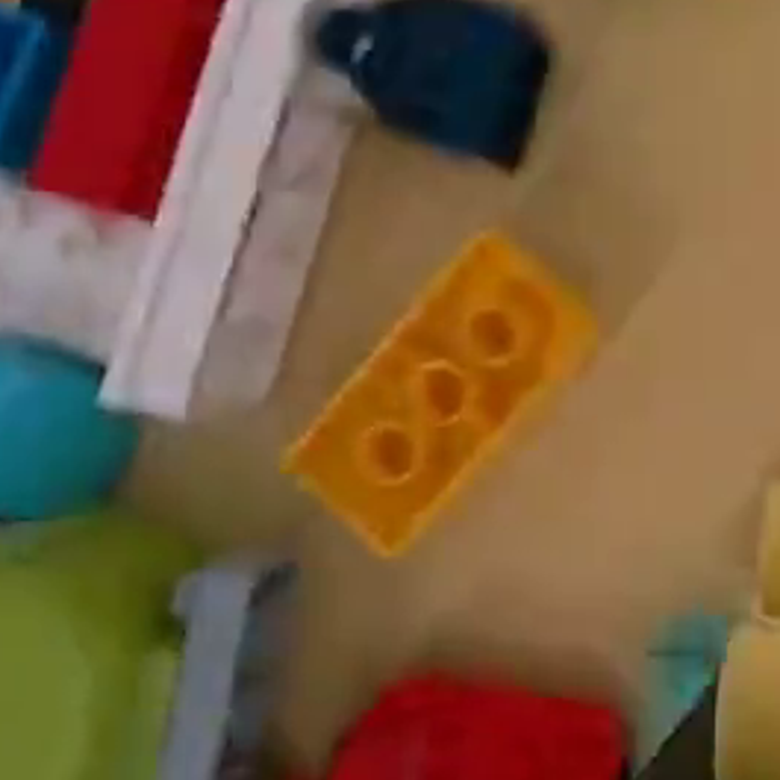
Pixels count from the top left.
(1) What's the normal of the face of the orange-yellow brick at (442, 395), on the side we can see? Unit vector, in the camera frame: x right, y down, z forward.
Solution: x=-0.40, y=0.04, z=-0.92
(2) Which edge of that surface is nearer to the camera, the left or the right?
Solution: the right edge
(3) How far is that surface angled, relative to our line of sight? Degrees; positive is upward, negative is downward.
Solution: -3
